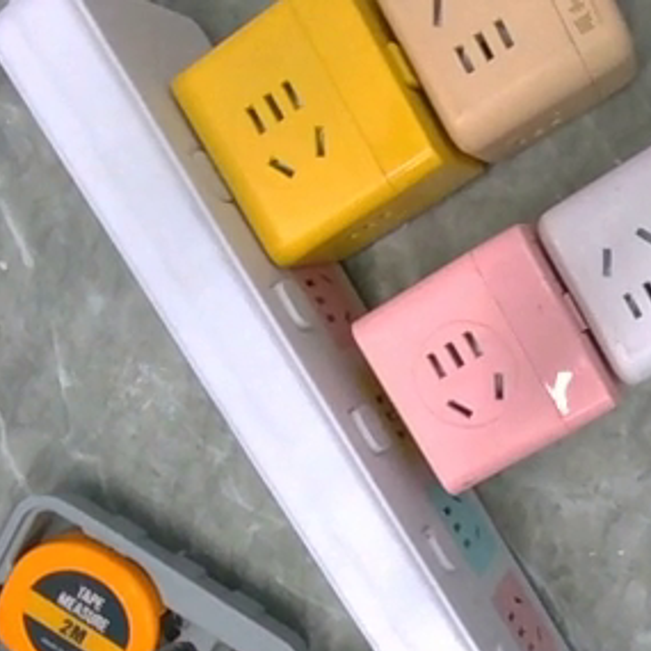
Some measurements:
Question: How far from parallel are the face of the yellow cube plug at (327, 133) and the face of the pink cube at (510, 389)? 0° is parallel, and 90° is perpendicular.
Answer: 2 deg

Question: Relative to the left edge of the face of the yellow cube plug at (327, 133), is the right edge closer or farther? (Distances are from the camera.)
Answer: closer

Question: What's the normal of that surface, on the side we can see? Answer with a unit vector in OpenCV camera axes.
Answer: [-0.33, 0.09, -0.94]

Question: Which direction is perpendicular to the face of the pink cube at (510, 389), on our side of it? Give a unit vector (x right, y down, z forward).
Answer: [-0.30, 0.07, -0.95]

